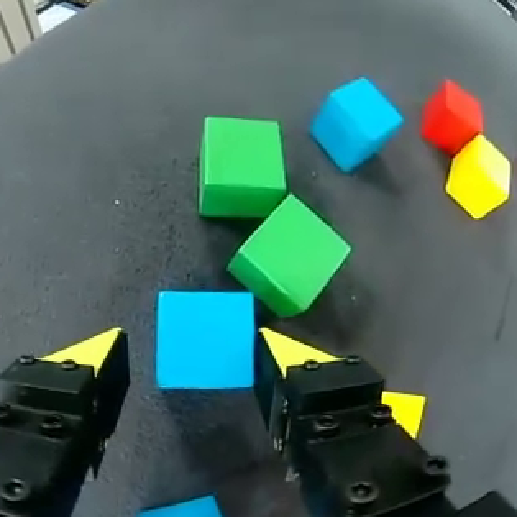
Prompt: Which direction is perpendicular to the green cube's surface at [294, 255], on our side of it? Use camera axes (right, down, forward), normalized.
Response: (0.23, -0.24, -0.94)

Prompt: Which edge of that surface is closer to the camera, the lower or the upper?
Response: The lower edge.

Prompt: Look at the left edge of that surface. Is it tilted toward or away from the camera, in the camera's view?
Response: Toward the camera.

